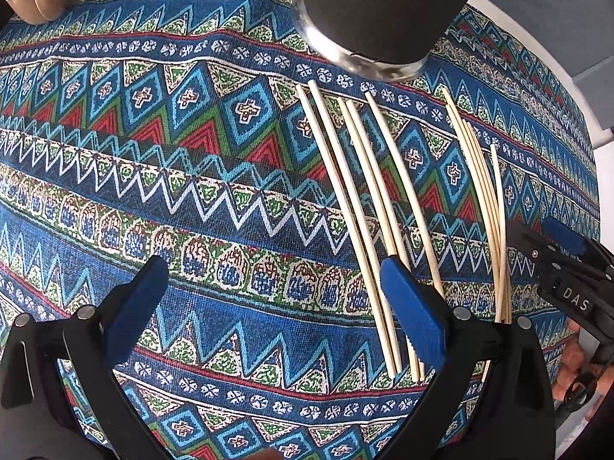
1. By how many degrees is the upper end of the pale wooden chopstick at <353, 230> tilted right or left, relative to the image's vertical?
18° left
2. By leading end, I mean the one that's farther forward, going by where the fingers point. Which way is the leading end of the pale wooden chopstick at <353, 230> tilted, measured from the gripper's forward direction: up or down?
Up
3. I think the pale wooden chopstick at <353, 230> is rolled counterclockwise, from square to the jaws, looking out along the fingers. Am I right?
Yes
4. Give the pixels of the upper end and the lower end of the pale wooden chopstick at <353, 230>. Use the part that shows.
<297, 84> and <393, 378>
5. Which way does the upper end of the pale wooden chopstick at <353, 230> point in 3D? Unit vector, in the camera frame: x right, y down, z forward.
(-0.32, -0.95, -0.03)
